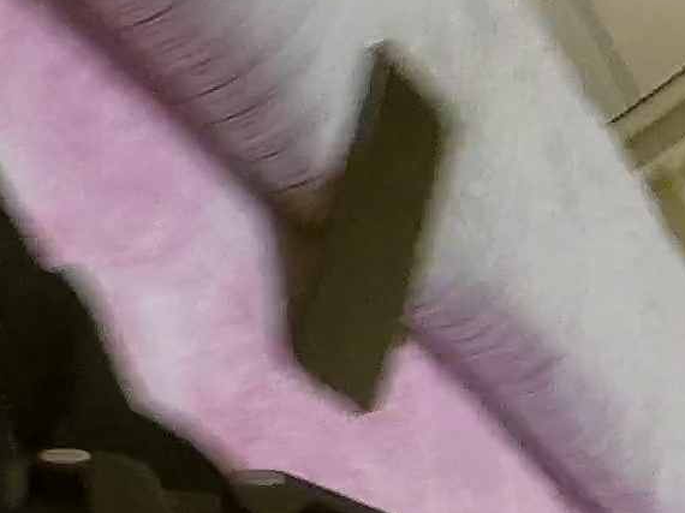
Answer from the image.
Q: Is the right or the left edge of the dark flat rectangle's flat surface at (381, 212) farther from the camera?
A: Right
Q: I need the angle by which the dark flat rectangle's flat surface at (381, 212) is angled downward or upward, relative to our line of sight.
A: 1° down
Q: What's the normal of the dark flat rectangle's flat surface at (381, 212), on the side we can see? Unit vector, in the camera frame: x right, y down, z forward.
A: [0.77, 0.05, -0.64]
